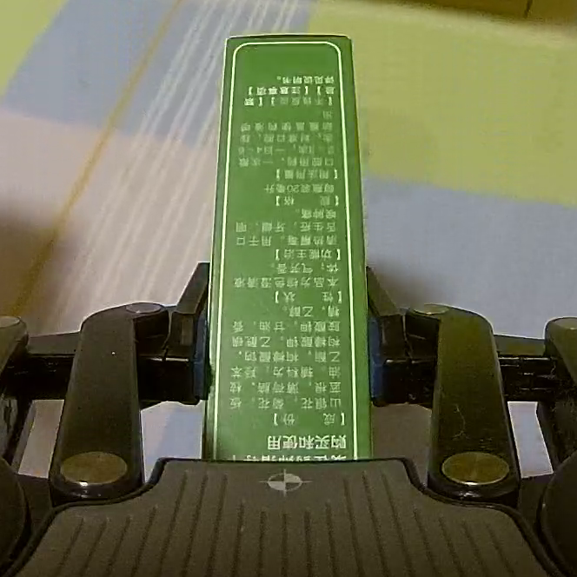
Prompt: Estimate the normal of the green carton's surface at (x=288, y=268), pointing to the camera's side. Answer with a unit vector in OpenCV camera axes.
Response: (-0.04, -0.32, -0.95)

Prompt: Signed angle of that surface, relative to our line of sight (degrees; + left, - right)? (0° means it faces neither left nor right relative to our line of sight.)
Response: 2

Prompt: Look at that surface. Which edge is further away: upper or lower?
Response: Upper

